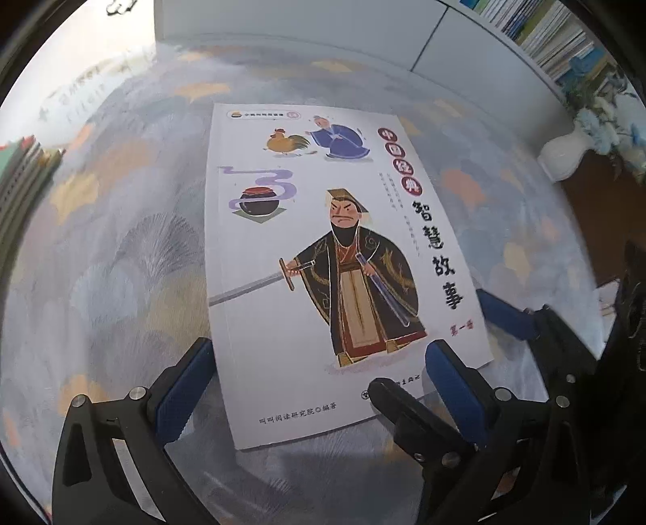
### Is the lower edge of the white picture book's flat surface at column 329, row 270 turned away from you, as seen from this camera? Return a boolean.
false

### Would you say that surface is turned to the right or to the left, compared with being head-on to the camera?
right

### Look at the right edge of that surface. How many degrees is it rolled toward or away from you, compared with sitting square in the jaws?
away by 13°

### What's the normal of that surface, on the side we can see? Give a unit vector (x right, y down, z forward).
[0.25, -0.39, -0.89]

